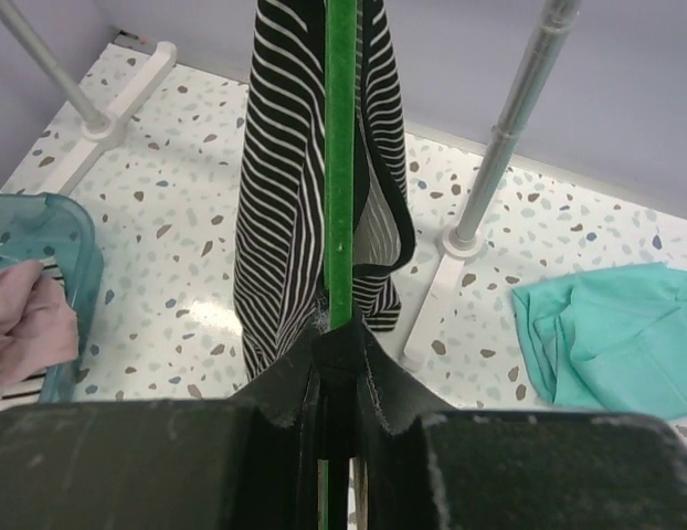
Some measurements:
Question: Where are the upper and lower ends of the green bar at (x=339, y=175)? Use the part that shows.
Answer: (x=341, y=0) and (x=338, y=328)

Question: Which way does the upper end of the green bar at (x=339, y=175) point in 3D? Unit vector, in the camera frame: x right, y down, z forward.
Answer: (0.01, -0.99, -0.16)

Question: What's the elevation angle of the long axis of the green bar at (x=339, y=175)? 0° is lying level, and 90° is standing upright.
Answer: 30 degrees

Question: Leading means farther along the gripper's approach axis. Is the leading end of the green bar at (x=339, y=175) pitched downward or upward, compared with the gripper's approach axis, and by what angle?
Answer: up by 50 degrees

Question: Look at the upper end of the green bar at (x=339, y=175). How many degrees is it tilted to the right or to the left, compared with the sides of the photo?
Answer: right by 1 degree

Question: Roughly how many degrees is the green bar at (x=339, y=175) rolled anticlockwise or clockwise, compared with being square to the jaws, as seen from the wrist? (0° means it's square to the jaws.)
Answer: clockwise by 1 degree

